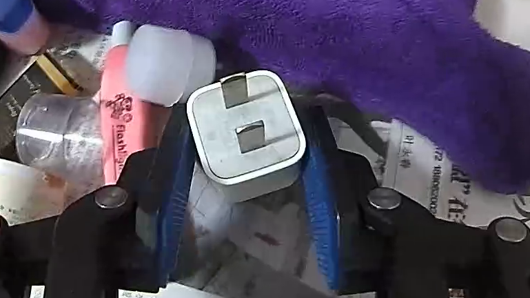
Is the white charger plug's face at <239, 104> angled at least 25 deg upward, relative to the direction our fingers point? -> yep
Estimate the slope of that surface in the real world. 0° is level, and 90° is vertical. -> 5 deg
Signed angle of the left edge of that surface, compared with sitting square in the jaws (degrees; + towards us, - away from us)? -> -3
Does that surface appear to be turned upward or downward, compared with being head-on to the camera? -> up
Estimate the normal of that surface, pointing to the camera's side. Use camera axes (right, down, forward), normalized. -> (-0.01, -0.19, -0.98)
